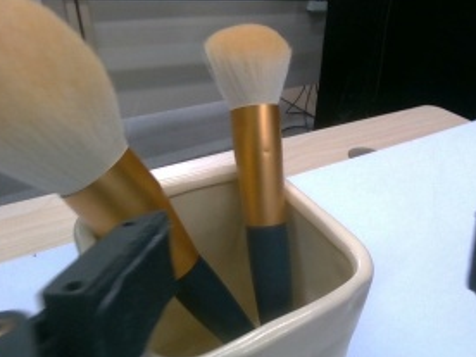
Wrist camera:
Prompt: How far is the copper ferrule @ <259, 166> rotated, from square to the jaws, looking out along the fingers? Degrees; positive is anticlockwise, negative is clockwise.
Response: 5

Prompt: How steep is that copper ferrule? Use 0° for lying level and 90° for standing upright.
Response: 62°

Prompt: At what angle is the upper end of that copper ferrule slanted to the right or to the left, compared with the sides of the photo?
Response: Left by 5°

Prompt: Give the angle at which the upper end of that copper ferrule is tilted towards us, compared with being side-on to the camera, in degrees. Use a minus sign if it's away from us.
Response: 3

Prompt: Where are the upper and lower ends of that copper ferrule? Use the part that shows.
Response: <254, 105> and <265, 225>

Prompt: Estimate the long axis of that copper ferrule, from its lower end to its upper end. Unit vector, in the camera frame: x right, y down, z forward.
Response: [-0.10, -0.99, -0.08]

